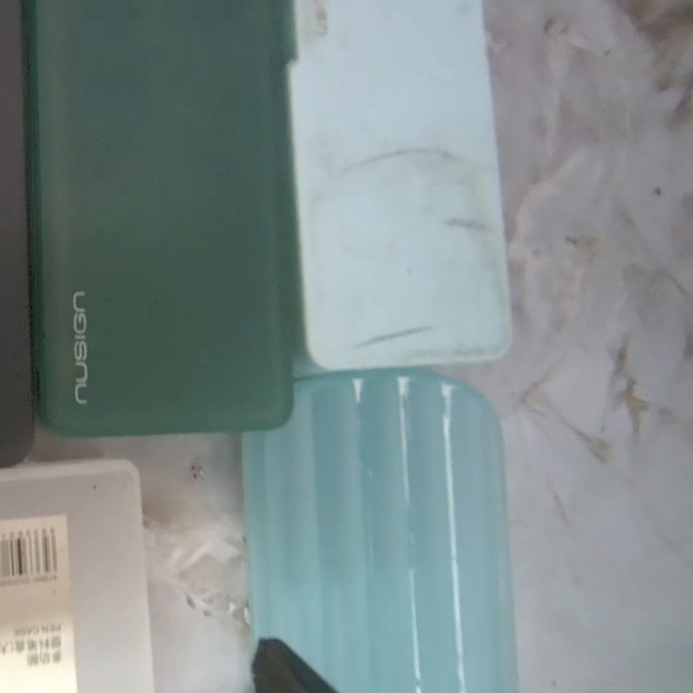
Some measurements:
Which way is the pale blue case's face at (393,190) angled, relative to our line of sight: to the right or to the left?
to the right

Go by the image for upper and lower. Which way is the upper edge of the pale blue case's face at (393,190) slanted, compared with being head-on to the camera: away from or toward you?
away from me

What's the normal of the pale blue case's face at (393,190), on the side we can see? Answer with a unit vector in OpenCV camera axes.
(0.64, -0.10, -0.77)

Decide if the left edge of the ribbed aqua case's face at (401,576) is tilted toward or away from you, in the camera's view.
toward me

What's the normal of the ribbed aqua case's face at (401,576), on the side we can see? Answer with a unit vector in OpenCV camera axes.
(0.59, -0.10, -0.80)

